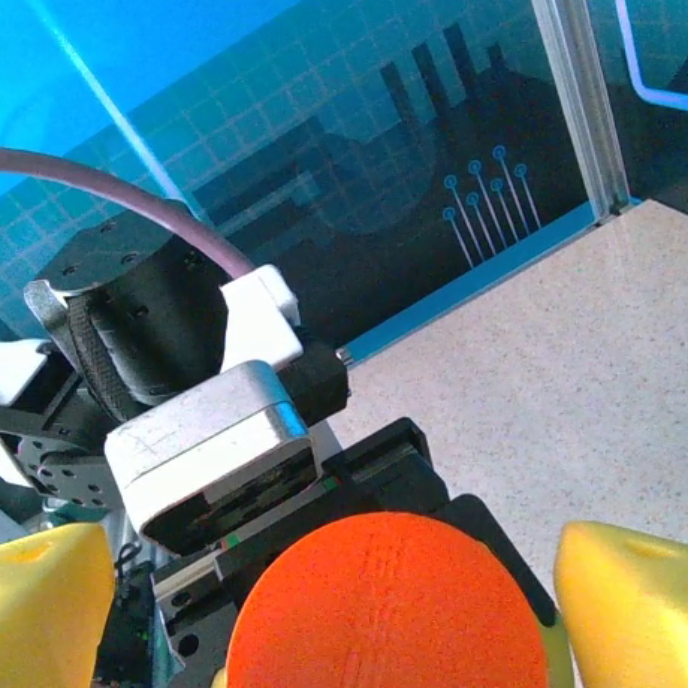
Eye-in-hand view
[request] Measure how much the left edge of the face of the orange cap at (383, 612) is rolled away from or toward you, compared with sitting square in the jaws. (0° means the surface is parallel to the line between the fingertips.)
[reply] 8° away
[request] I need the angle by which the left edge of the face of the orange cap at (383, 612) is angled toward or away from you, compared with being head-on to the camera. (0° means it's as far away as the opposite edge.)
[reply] 5° away
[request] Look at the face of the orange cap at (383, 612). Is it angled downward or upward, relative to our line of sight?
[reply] Up
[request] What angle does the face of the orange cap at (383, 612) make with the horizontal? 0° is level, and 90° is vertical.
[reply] 19°
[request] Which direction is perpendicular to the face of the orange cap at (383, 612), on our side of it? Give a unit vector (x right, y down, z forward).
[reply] x=-0.14, y=-0.72, z=-0.68
